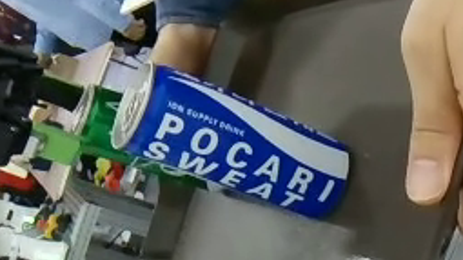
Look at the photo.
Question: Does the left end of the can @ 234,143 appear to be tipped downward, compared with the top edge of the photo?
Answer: no

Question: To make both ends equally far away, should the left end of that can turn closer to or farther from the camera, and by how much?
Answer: turn it 23° farther from the camera

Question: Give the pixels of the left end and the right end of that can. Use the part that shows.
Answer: 122,101 and 346,188

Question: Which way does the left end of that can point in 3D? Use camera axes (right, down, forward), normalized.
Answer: [-0.86, -0.35, -0.37]

